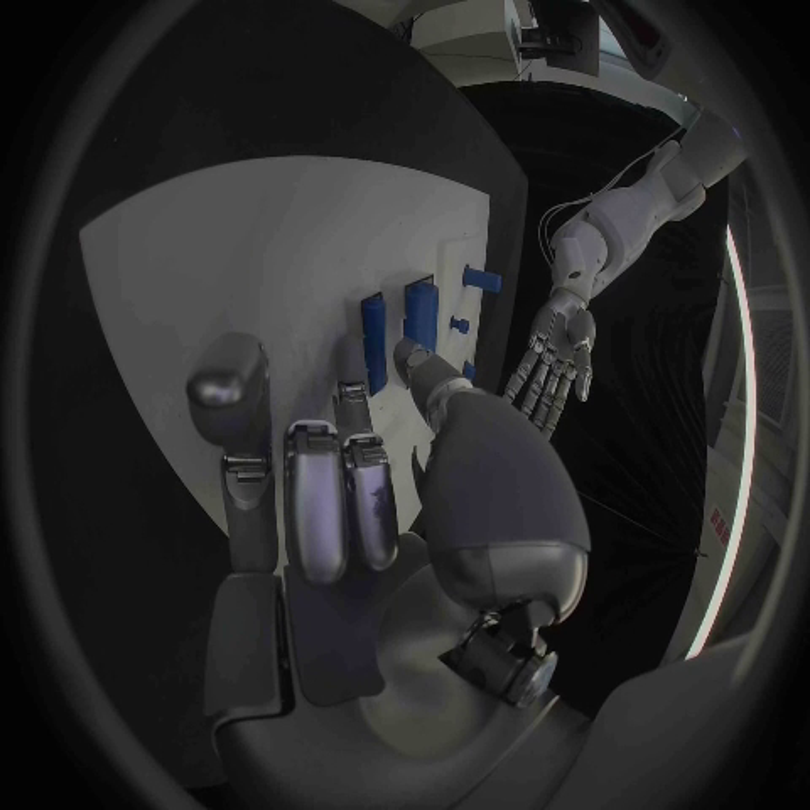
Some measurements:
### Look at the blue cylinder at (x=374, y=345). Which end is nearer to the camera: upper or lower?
upper

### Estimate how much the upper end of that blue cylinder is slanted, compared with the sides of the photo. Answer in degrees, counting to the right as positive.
-4

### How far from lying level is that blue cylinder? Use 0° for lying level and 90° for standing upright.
1 degree

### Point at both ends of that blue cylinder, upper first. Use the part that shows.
(x=371, y=295) and (x=378, y=395)

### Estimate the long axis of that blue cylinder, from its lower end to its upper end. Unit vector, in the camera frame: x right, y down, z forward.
x=-0.01, y=-0.82, z=-0.57

